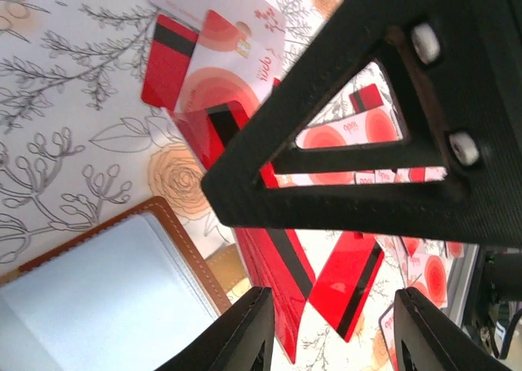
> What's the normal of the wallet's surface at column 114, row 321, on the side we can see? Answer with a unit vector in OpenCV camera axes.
x=0.56, y=-0.06, z=-0.83
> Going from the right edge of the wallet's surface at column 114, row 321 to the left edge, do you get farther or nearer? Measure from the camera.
nearer
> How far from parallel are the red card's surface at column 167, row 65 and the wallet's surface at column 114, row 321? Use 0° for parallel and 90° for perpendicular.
7°
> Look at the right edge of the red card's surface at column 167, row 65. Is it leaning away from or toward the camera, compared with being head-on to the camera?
away from the camera
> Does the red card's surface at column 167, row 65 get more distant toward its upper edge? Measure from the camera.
yes
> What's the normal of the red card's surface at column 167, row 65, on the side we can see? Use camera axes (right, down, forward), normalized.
x=0.58, y=-0.18, z=-0.80
